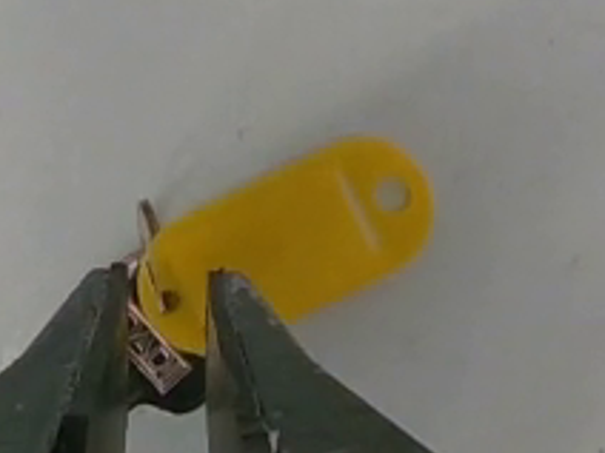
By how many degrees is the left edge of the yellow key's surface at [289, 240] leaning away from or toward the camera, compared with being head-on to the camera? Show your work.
Normal (right, down, forward): (0.15, -0.11, -0.98)
Result: 8 degrees toward
